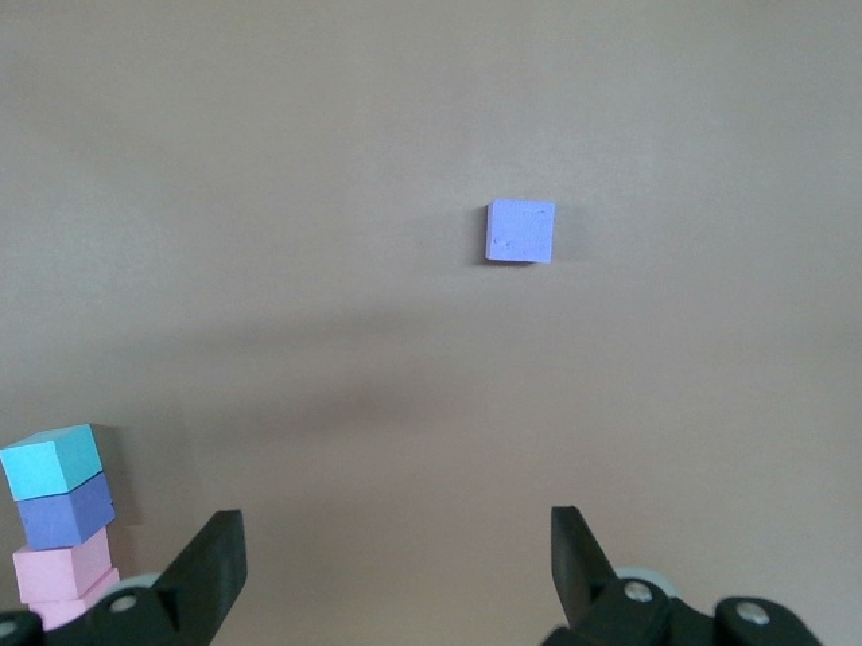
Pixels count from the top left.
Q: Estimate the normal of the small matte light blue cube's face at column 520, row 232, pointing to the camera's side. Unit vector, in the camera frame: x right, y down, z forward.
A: x=-0.03, y=0.12, z=-0.99
